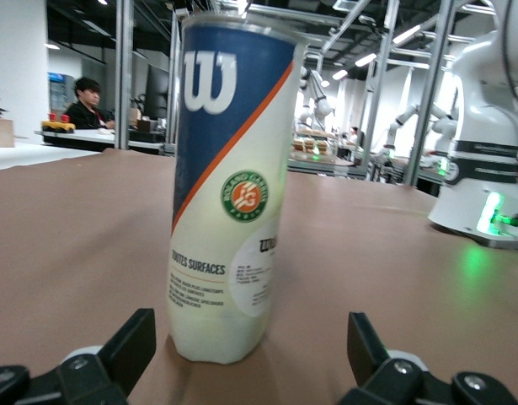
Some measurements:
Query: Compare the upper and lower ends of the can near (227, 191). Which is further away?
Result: lower
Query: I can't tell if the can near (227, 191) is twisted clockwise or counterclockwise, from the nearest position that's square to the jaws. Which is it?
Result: clockwise
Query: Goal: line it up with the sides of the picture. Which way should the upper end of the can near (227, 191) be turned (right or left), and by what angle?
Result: turn it left by 6°
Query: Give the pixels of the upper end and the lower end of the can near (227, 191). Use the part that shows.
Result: (245, 16) and (210, 362)
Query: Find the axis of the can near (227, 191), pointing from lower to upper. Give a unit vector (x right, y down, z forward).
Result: x=0.12, y=-0.96, z=-0.24
